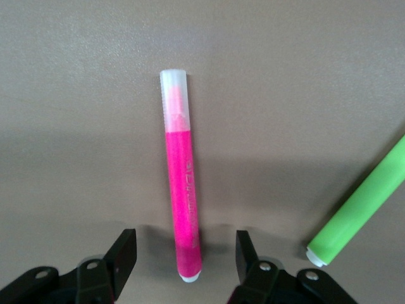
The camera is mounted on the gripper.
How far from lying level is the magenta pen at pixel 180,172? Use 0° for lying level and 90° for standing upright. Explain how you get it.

Ends: lower 191,282; upper 171,69
Axis, upper to lower (right, down, forward): x=0.08, y=0.99, z=0.12
Up: x=-0.05, y=0.14, z=-0.99
Result: 1°

